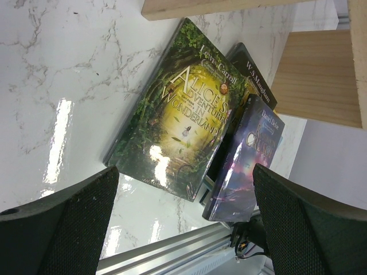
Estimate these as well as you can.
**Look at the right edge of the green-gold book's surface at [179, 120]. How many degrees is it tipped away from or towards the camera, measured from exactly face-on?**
away by 33 degrees

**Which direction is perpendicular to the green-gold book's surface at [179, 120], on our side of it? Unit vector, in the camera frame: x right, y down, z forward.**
x=0.56, y=0.15, z=-0.81

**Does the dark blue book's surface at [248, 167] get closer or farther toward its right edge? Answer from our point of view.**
farther

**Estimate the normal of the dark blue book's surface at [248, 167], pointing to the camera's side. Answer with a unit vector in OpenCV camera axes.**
x=0.67, y=0.23, z=-0.71

